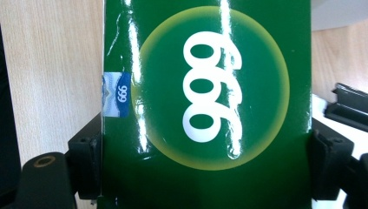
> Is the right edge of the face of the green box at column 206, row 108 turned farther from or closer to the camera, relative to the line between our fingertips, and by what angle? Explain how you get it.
Normal (right, down, forward): (0.02, 0.02, -1.00)
Line between the fingertips: (1.00, 0.01, 0.01)
Result: farther by 1 deg
